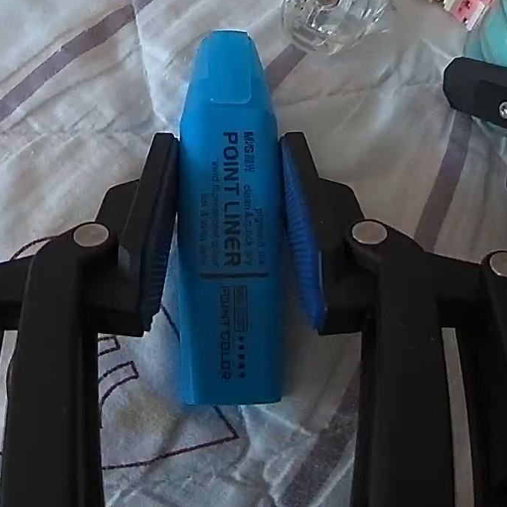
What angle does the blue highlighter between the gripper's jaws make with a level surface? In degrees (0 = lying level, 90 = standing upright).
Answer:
12 degrees.
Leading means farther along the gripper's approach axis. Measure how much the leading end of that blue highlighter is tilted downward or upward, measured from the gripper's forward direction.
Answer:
Upward by 39 degrees.
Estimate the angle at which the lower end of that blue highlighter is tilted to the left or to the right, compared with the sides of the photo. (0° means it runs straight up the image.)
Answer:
To the right by 1 degree.
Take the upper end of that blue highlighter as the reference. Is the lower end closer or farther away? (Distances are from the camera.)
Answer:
Closer.
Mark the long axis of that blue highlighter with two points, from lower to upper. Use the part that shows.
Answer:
<234, 404> and <228, 30>
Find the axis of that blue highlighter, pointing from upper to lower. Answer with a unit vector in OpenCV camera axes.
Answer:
x=0.03, y=0.99, z=-0.14
